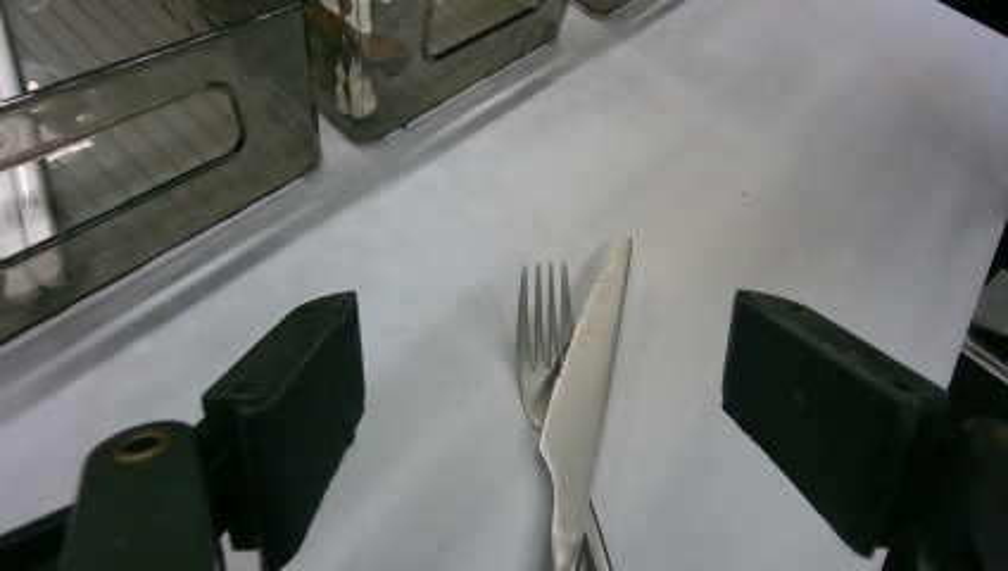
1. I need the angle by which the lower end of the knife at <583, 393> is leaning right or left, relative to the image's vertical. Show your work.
Ends: lower <547, 566>; upper <616, 237>
Result: 12 deg left
